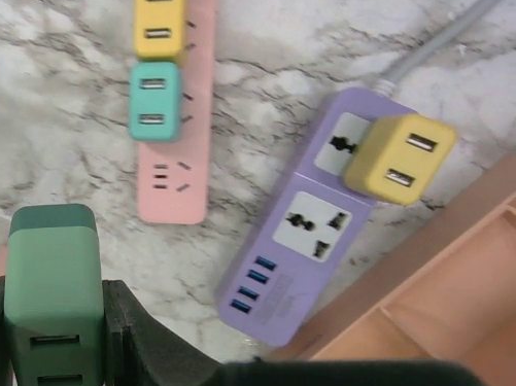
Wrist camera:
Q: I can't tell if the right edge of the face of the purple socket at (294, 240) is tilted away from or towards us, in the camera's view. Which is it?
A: Away
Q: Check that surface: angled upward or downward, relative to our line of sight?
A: Down
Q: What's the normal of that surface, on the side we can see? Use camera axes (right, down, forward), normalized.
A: (0.11, 0.08, -0.99)
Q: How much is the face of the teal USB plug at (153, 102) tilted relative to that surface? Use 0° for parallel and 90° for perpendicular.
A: 1 degree
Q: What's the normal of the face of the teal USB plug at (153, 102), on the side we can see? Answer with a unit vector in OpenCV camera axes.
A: (0.10, 0.10, -0.99)
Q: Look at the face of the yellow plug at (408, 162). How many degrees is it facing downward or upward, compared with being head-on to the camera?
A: Down by 2 degrees
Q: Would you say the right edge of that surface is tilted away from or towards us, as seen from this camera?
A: Away
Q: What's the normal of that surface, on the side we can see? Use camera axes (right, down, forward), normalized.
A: (0.10, 0.08, -0.99)
